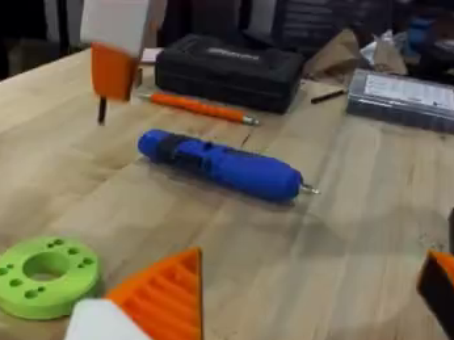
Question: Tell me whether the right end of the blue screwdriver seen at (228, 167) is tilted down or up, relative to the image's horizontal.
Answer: down

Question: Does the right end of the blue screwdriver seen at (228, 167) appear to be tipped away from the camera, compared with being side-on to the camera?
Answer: no

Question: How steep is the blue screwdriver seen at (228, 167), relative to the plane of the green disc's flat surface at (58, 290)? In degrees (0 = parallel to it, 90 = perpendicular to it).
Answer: 2°

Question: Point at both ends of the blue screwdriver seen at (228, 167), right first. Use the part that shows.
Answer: (318, 194) and (139, 140)

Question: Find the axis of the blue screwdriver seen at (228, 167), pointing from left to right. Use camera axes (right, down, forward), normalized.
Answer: (0.89, 0.28, -0.36)

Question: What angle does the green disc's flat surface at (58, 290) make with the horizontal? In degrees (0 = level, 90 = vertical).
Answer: 0°

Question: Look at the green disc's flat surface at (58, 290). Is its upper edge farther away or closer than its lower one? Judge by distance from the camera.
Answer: farther away

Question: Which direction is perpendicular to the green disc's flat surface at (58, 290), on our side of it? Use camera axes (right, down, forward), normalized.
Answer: (0.12, -0.88, -0.47)

